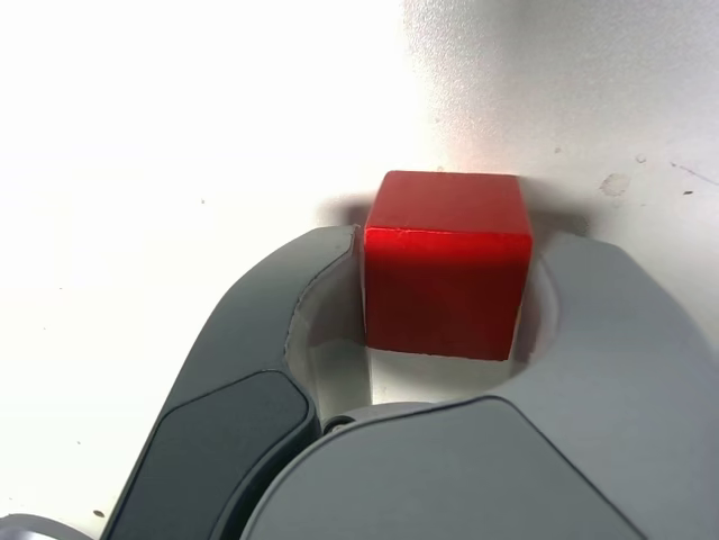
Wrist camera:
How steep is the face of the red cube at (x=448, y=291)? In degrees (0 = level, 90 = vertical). 3 deg
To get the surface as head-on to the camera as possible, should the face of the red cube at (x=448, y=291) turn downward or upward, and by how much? turn it up by 33 deg
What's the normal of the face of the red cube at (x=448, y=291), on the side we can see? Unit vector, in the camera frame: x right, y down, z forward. (-0.23, 0.50, -0.83)
